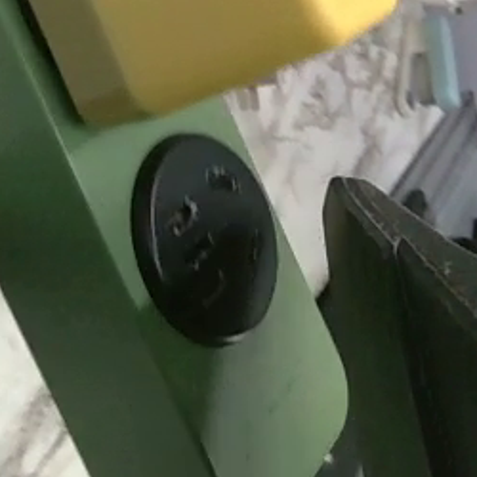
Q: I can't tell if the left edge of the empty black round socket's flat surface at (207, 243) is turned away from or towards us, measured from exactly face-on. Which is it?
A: Towards
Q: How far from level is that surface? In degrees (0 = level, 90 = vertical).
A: 10°
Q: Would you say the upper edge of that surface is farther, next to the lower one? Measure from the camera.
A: Yes
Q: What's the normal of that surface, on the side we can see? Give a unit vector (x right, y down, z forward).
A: (0.76, -0.16, -0.63)
